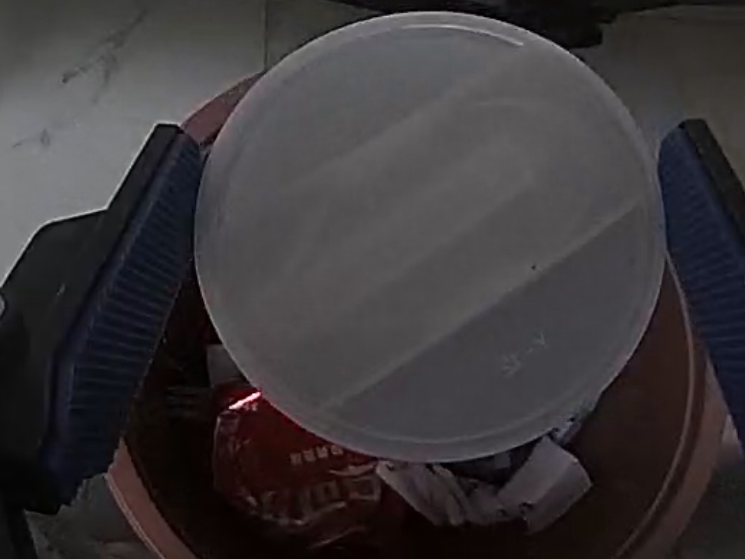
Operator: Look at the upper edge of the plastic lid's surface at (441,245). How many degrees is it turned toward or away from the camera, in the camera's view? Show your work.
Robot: Normal (right, down, forward): (-0.02, -0.08, -1.00)
Result: 7° away
